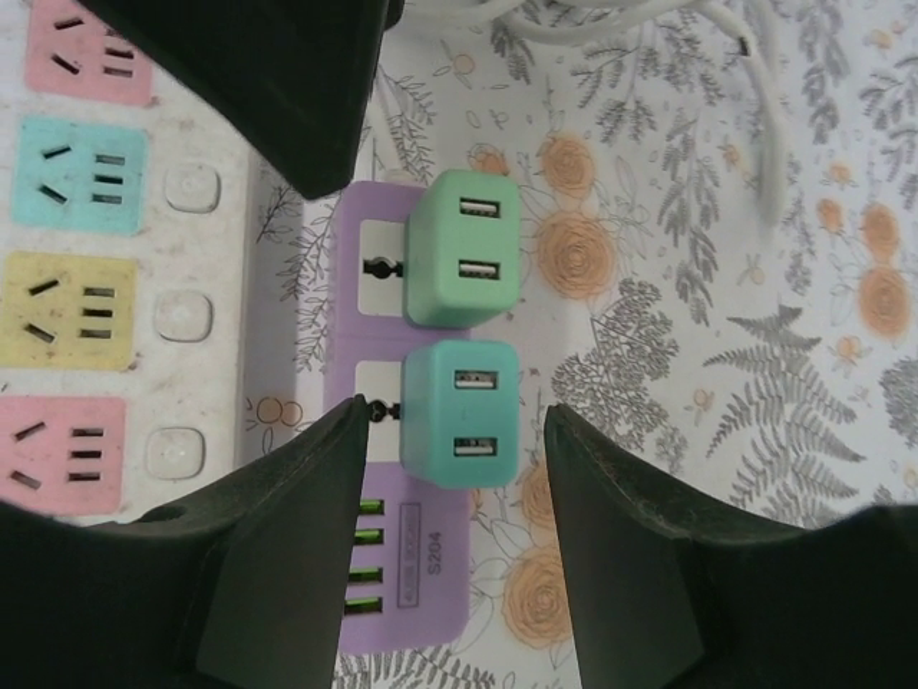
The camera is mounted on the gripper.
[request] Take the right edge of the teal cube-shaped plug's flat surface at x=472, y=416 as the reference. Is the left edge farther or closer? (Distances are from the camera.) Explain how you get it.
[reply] Normal (right, down, forward): [0.31, -0.10, -0.95]
Result: closer
